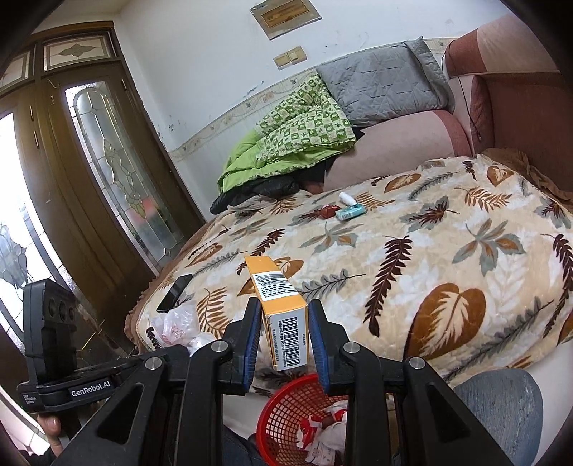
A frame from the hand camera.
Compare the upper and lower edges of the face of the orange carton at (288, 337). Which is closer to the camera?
The upper edge.
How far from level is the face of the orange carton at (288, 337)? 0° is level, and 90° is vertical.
82 degrees.
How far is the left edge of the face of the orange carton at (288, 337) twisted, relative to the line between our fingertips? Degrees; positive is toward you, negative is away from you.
12
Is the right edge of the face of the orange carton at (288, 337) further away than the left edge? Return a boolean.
True
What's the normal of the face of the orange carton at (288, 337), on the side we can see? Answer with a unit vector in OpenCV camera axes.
(0.23, 0.17, -0.96)
